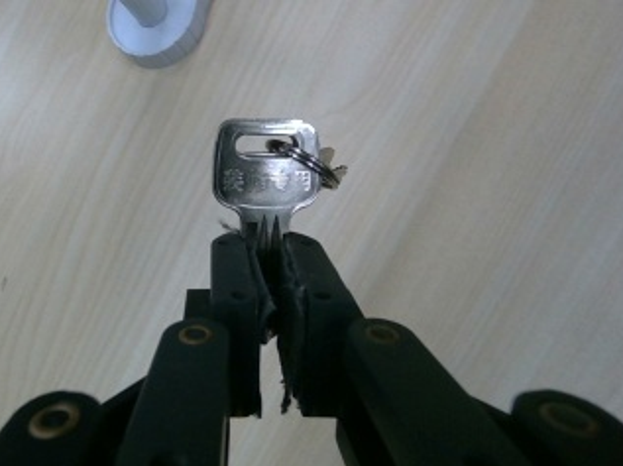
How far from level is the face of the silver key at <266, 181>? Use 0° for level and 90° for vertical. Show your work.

Normal (right, down, forward): [0.12, 0.11, -0.99]
Up: [-0.09, -0.09, -0.99]
Result: 16°

